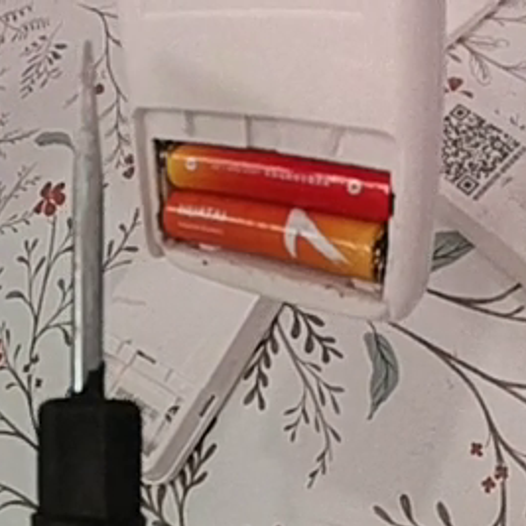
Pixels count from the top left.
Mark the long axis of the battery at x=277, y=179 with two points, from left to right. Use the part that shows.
x=161, y=164 and x=393, y=200

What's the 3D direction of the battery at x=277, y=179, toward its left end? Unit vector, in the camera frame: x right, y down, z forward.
(-0.88, -0.19, 0.44)

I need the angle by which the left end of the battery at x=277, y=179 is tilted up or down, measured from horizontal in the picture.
up by 9°

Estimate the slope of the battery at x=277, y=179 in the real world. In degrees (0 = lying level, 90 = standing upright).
3°

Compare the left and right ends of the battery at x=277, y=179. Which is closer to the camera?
the right end

